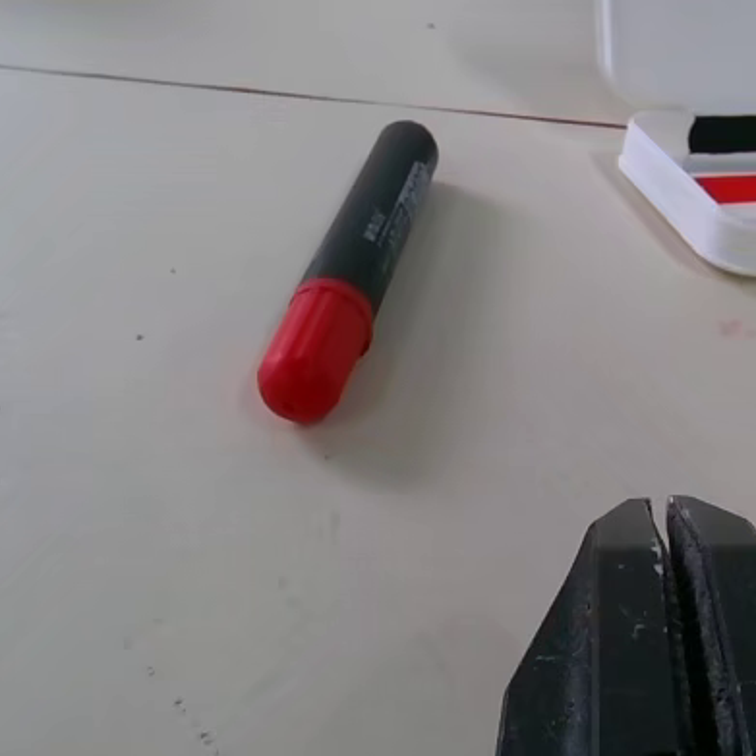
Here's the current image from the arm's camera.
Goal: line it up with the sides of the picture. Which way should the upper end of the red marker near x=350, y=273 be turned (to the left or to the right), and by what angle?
turn it 26° left

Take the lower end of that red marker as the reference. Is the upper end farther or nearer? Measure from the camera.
farther

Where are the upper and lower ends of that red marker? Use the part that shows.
x=422, y=125 and x=282, y=418

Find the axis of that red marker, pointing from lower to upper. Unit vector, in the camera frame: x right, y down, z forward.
(0.25, -0.66, 0.71)

